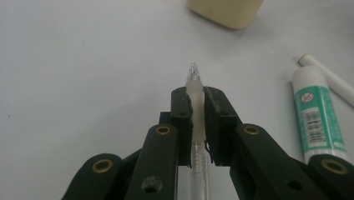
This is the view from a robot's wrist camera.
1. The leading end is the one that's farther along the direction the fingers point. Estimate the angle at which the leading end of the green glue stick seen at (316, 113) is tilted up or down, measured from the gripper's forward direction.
Up by 41°
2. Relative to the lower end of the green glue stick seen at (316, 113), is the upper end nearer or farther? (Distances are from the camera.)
Farther
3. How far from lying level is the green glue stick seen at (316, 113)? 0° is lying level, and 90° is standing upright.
2°
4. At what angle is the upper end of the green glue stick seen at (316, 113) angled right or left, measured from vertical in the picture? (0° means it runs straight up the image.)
Left by 12°
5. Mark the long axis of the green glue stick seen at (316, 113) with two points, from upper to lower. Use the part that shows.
(306, 66) and (326, 163)
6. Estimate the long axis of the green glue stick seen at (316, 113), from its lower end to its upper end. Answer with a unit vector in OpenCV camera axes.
x=0.21, y=-0.83, z=0.51
